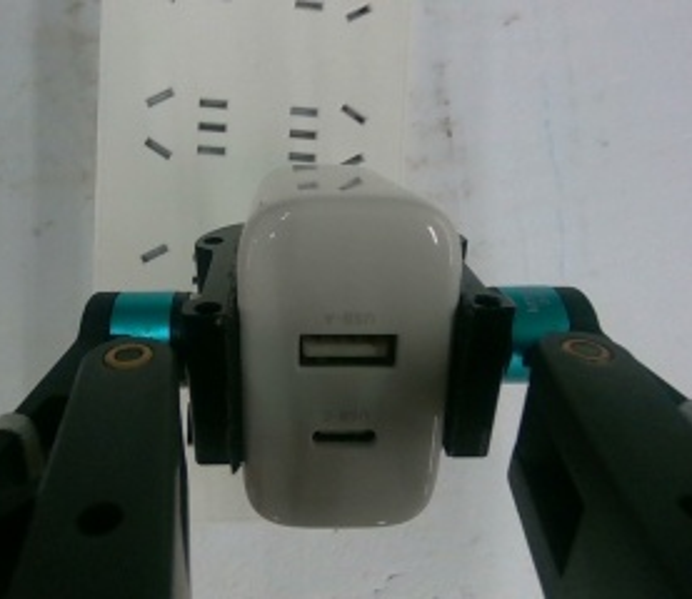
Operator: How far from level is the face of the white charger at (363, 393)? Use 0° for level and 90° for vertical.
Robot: 14 deg.
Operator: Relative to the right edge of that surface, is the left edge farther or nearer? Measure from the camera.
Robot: Nearer.
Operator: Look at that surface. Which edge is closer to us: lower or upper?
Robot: The upper edge.
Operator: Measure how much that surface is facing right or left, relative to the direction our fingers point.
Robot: 3 deg right.
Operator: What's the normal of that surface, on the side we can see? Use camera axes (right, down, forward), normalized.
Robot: (0.16, 0.29, -0.94)
